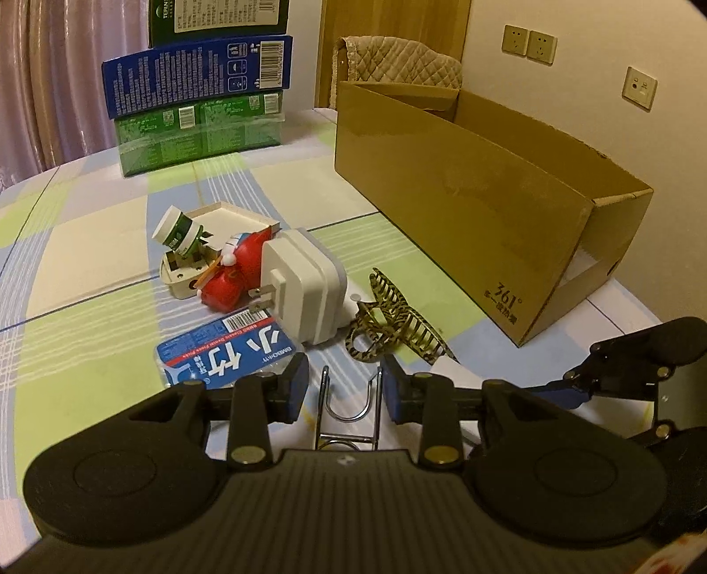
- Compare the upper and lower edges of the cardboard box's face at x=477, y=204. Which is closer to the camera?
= The upper edge
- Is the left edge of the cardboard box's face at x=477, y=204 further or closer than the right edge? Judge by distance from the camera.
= Further
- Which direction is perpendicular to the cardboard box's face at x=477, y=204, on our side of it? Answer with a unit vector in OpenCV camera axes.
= x=-0.88, y=0.29, z=-0.37
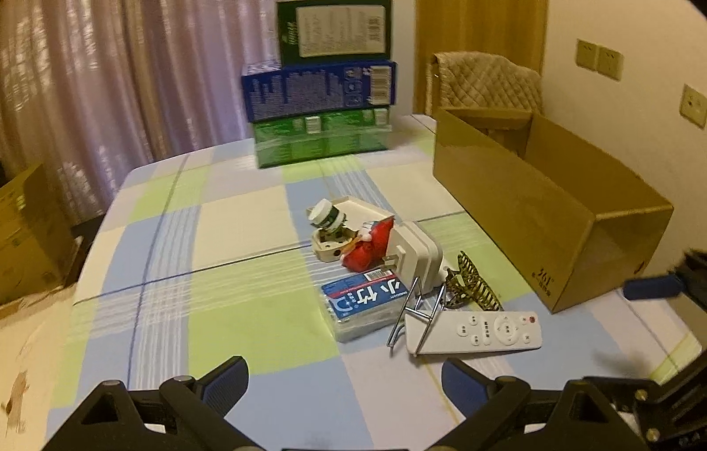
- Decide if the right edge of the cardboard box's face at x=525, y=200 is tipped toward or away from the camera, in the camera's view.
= Toward the camera
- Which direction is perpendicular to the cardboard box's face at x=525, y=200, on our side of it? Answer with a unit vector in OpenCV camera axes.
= x=-0.97, y=0.20, z=-0.16
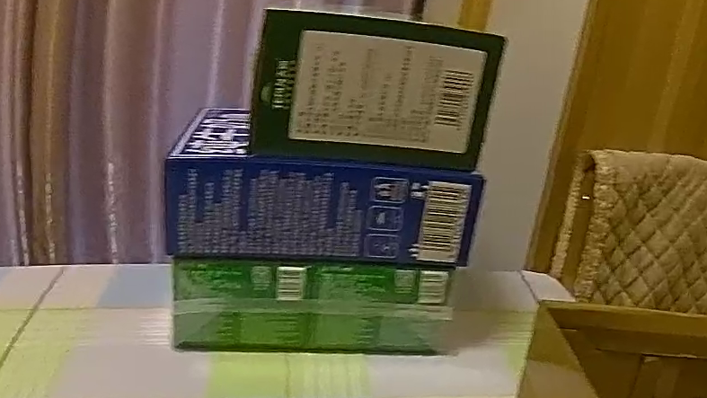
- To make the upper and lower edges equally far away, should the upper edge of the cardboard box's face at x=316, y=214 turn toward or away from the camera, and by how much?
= Turn it away from the camera by 20 degrees
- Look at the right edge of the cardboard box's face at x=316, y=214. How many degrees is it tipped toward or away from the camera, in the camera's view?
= Away from the camera by 2 degrees
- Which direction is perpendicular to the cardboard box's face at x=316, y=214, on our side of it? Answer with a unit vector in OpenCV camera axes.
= x=0.08, y=0.32, z=-0.94
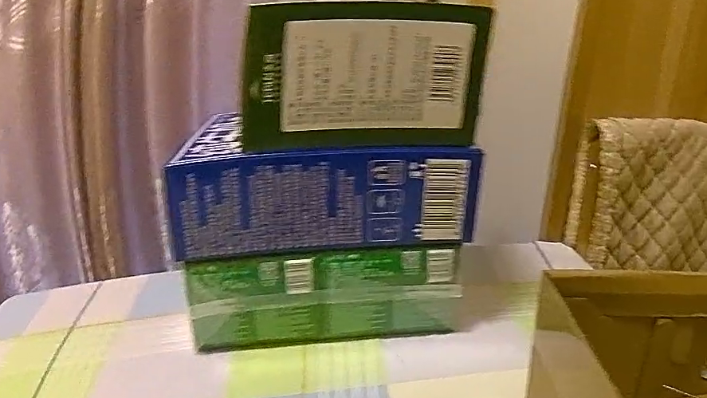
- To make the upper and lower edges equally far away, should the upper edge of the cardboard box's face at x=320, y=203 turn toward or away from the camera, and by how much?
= Turn it away from the camera by 19 degrees
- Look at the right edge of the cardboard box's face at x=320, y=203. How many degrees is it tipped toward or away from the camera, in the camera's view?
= 0 degrees
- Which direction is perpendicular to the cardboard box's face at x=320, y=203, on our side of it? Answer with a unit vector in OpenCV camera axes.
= x=0.04, y=0.33, z=-0.94
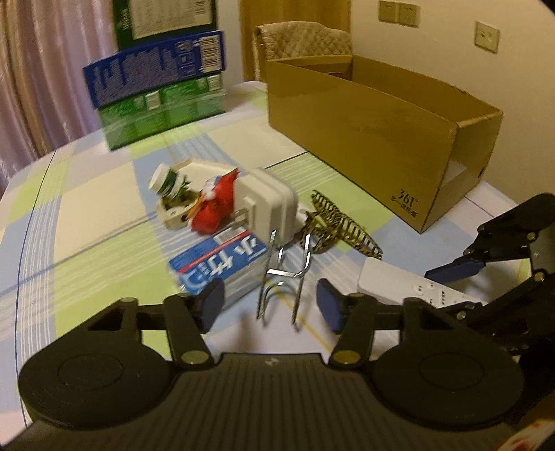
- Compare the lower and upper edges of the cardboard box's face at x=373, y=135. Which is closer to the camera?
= The upper edge
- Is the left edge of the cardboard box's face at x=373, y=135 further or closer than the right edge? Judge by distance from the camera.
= Further
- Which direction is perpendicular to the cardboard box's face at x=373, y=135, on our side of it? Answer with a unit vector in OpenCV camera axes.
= x=-0.85, y=0.41, z=-0.32
